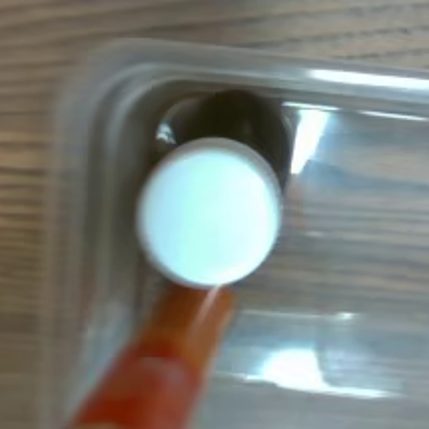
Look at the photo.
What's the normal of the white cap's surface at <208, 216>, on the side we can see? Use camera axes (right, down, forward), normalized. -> [-0.11, 0.20, -0.97]
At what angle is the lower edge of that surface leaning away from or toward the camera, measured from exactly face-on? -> away by 12°
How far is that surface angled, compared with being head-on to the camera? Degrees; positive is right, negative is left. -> -7
